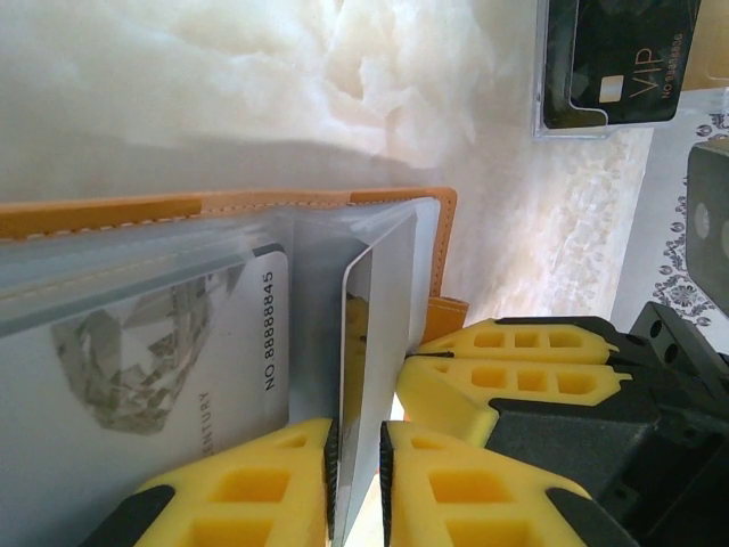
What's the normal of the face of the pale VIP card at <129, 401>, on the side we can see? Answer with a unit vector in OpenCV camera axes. x=0.84, y=0.17, z=-0.51
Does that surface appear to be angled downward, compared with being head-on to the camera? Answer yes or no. Yes
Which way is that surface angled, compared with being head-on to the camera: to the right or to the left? Right
